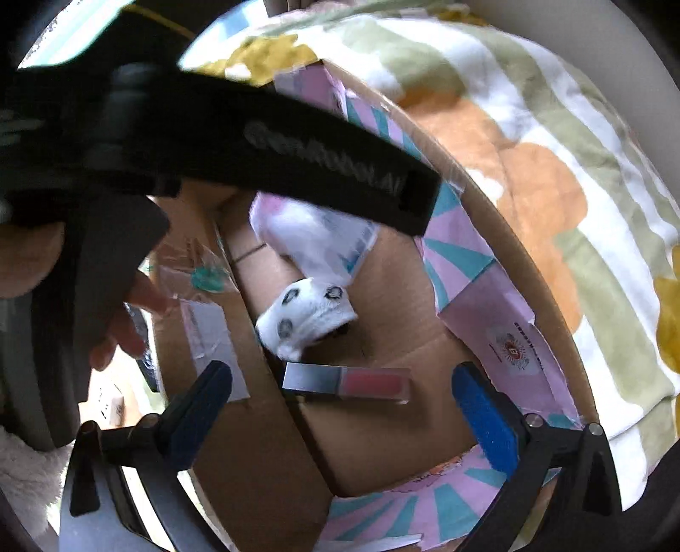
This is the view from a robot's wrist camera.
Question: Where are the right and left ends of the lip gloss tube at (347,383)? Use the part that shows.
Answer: (410,385) and (283,376)

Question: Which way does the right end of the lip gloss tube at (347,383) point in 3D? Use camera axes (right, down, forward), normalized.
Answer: (0.98, -0.01, -0.21)

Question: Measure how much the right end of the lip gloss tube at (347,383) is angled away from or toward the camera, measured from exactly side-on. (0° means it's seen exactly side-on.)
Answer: 10° toward the camera

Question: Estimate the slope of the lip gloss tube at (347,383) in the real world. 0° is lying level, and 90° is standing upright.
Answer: 2°

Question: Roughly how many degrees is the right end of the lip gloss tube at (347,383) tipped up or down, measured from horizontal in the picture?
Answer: 4° down

